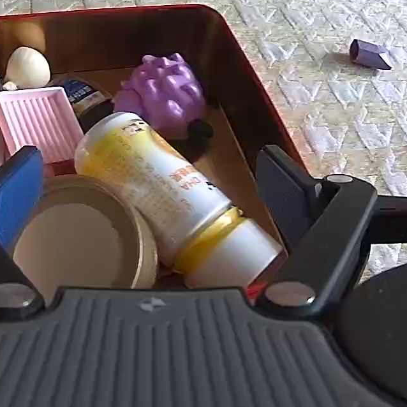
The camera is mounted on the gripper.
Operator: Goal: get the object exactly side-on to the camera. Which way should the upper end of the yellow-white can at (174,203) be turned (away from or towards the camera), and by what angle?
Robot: turn it 15° towards the camera
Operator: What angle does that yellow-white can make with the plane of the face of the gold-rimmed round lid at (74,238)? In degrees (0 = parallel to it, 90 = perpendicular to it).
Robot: 11°
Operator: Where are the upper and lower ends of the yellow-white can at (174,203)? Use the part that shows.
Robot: (99,120) and (251,283)
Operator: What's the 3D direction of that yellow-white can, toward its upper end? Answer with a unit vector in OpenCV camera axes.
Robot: (-0.67, -0.71, 0.21)
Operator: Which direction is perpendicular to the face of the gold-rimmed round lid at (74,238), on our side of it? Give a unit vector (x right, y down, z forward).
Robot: (-0.22, -0.33, -0.92)
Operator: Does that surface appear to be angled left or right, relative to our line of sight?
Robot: left
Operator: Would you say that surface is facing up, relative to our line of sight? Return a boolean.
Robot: true
